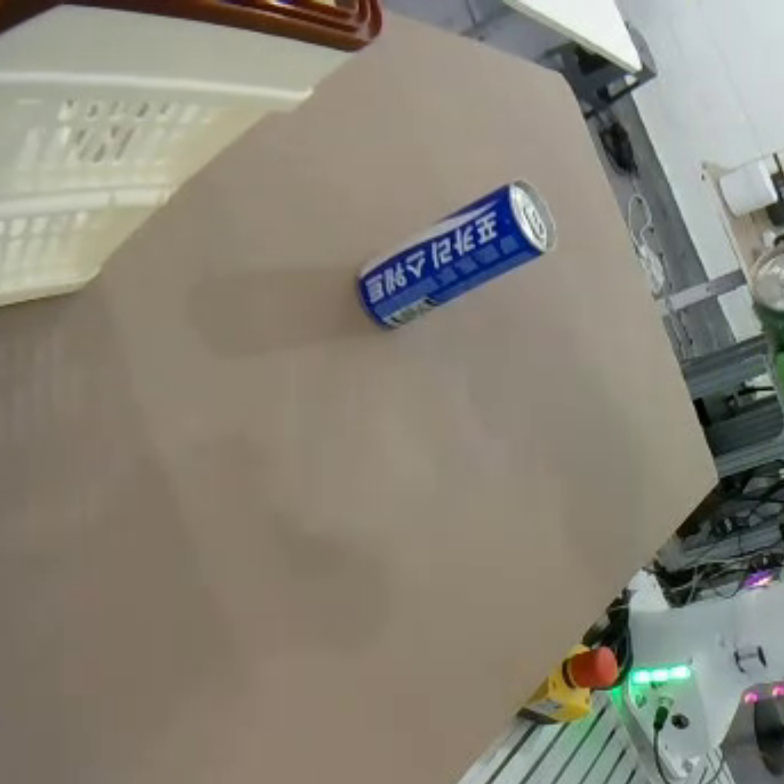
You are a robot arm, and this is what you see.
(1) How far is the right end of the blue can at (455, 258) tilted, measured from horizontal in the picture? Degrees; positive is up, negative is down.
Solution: 29
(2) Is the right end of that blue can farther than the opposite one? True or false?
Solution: false
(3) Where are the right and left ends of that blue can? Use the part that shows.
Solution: (547, 208) and (364, 311)
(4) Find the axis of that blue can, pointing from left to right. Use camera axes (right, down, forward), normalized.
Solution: x=0.73, y=-0.38, z=-0.57
